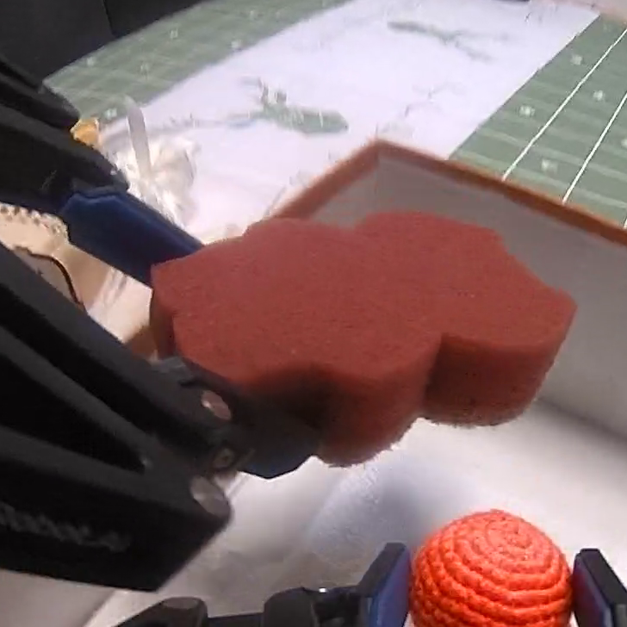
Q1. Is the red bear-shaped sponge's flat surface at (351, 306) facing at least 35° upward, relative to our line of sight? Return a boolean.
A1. true

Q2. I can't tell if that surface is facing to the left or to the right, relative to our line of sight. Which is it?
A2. right

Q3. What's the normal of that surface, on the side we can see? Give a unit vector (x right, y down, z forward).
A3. (0.11, -0.78, -0.62)

